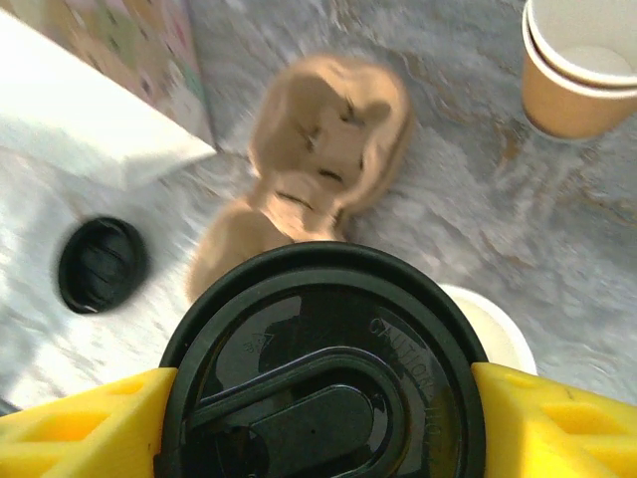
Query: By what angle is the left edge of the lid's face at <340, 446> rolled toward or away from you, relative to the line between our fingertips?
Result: 0°
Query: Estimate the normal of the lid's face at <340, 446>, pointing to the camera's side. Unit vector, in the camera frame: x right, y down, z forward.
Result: x=-0.02, y=-0.26, z=-0.97
